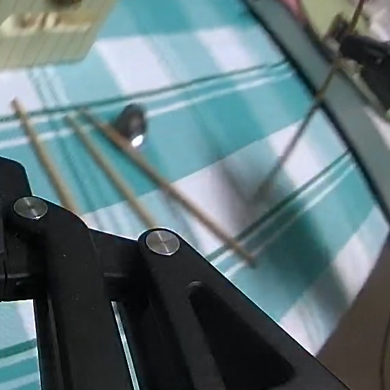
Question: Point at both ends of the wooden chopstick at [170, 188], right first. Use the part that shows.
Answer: [254, 265] and [83, 110]

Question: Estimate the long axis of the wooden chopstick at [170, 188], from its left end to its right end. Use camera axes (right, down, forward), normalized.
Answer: (0.72, 0.64, 0.26)

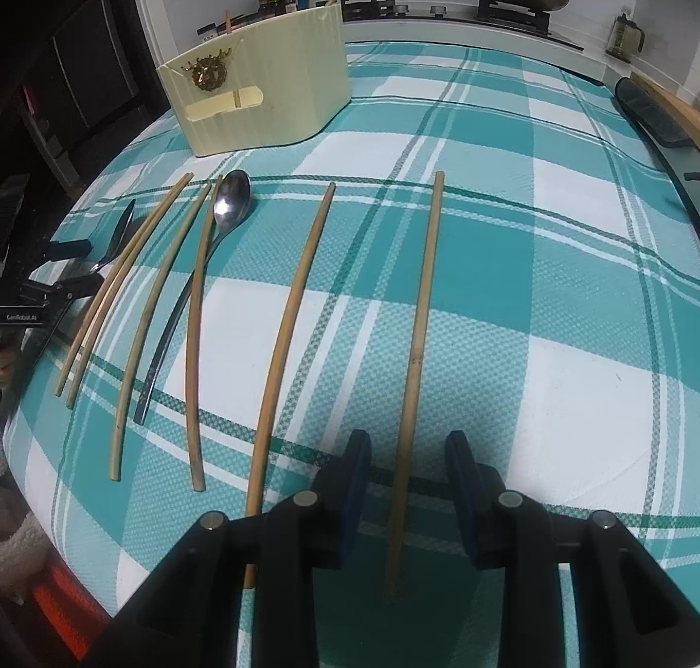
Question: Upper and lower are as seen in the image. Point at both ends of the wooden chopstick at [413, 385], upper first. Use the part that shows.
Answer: [438, 170] and [384, 597]

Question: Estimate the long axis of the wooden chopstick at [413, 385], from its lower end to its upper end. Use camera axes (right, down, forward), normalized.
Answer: (0.20, -0.89, 0.41)

